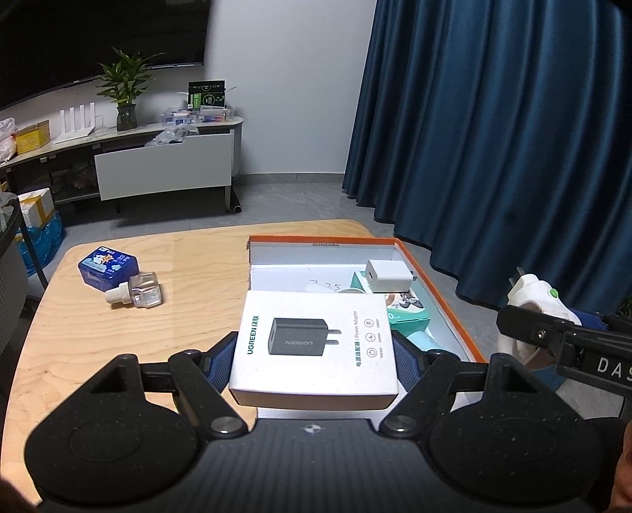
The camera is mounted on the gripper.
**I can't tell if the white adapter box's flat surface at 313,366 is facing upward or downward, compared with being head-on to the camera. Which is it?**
Upward

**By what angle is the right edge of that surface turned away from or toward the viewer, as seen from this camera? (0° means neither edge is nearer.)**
Away from the viewer by 1 degree

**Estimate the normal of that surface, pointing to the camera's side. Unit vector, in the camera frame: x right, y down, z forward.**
(0.02, -0.72, -0.69)

